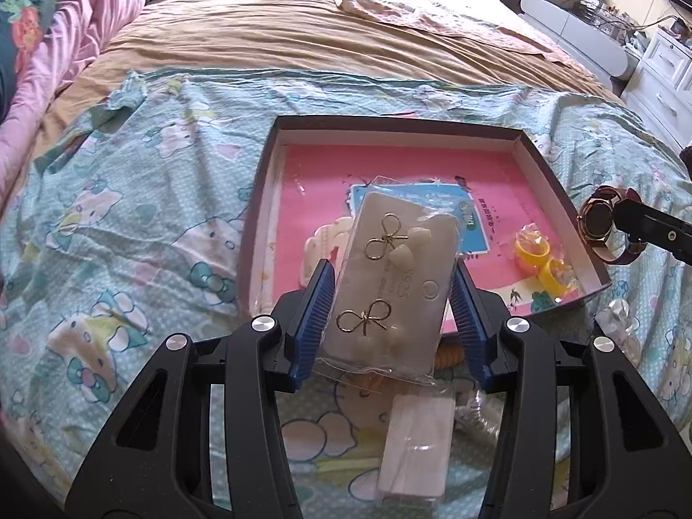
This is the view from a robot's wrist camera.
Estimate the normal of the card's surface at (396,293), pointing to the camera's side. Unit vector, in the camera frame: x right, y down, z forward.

[0.00, -0.25, -0.97]

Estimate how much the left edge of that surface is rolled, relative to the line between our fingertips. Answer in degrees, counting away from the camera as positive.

-7

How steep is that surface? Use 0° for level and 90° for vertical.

14°

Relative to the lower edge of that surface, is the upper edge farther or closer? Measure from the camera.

farther

